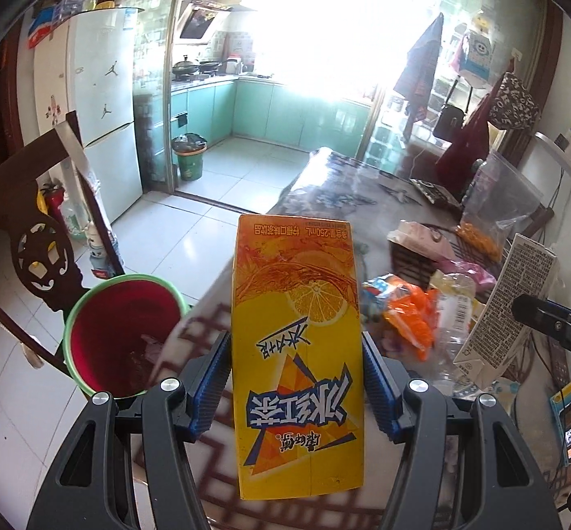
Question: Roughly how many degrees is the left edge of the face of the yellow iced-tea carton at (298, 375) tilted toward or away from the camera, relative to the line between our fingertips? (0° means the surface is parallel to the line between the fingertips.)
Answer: Toward by 8°.

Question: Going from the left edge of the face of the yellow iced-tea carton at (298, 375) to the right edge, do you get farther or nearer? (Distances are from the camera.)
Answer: Farther.

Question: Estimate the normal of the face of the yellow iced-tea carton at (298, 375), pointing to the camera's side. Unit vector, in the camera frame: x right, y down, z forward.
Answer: [0.11, -0.37, -0.92]

